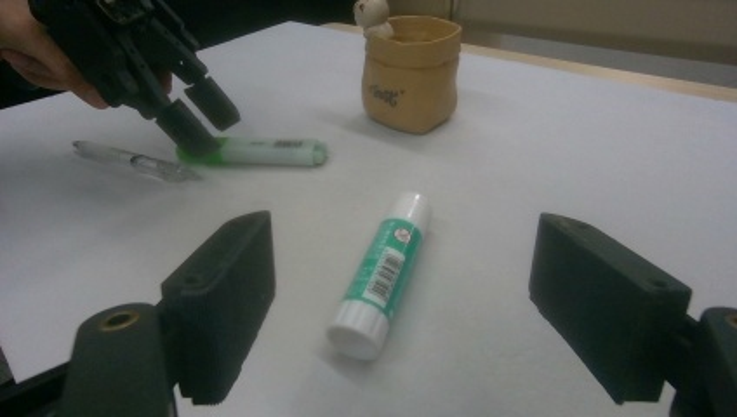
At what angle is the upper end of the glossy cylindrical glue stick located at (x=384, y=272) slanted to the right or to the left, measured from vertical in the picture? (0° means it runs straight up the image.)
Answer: Right by 24°.
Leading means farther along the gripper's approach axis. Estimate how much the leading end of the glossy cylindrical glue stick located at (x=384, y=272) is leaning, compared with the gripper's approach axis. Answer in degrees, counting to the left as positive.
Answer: -23
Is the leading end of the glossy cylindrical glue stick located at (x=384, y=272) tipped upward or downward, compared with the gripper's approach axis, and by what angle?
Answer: Up by 25°.
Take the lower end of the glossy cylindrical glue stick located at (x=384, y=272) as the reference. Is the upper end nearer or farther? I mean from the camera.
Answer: Farther.
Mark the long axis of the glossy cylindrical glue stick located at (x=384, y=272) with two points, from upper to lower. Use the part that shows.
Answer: (x=418, y=194) and (x=347, y=355)
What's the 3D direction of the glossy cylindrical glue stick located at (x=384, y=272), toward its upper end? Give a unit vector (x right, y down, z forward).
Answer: x=0.36, y=-0.63, z=0.69
